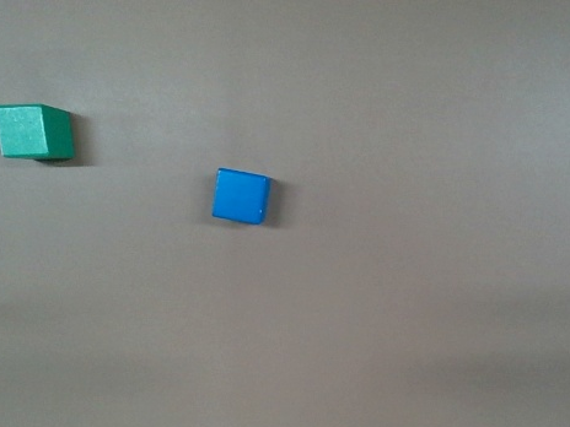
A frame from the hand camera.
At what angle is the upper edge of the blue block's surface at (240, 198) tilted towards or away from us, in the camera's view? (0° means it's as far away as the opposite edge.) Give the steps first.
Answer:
Normal (right, down, forward): [-0.10, 0.06, -0.99]
Result: towards us by 2°
